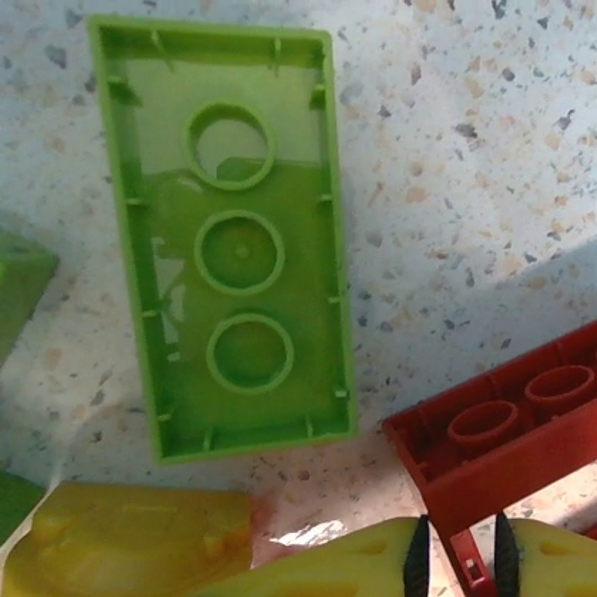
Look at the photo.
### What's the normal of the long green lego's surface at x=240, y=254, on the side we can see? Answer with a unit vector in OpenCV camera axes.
(0.01, 0.09, -1.00)

